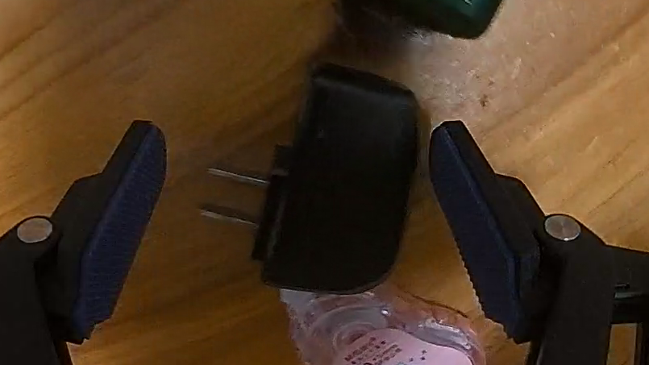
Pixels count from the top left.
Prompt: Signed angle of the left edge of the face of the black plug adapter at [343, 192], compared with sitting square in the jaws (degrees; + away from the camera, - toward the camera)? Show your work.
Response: Normal (right, down, forward): [0.03, 0.32, -0.95]
Line between the fingertips: [1.00, -0.01, 0.08]
Result: 2

